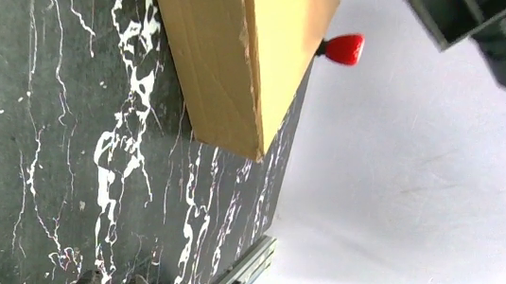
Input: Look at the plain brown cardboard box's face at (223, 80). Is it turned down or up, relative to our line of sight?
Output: Down.
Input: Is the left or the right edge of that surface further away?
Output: The left edge.
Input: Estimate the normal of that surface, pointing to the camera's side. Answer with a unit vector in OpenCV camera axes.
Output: [-0.44, 0.71, -0.54]
